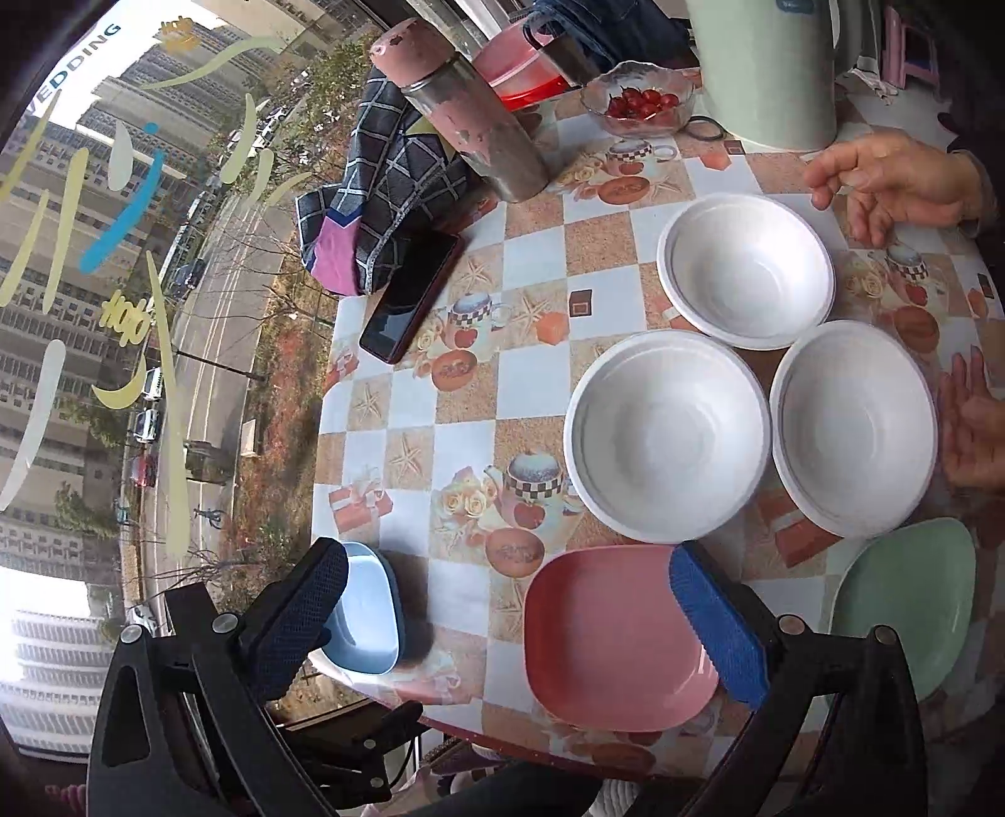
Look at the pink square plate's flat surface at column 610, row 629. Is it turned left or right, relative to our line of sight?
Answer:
Left.
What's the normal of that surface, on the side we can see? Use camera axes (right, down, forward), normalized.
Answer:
x=-0.48, y=-0.27, z=-0.84
